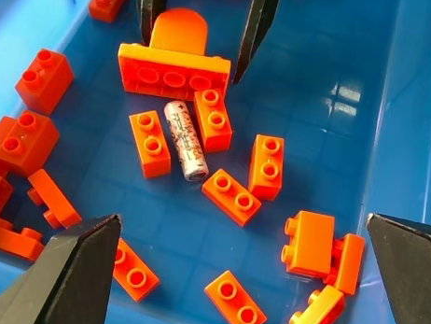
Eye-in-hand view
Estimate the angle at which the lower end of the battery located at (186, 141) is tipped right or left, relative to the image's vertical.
Right by 18°.
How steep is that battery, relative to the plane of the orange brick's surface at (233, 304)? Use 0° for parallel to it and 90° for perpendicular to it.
4°.
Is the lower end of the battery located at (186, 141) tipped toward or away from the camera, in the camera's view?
Toward the camera.
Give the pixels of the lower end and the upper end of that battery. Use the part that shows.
(198, 180) and (172, 101)
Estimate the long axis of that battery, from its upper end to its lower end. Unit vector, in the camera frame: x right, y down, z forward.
[0.30, 0.86, -0.40]
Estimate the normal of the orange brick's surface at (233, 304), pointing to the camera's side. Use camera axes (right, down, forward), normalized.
[0.03, -0.49, -0.87]
